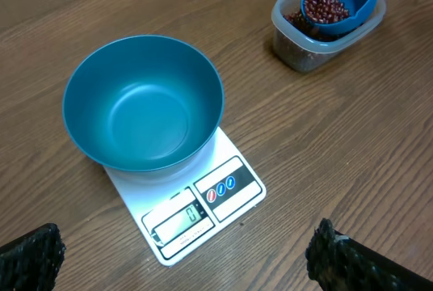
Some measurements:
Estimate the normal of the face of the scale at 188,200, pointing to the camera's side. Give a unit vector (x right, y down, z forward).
x=0.16, y=-0.34, z=-0.93

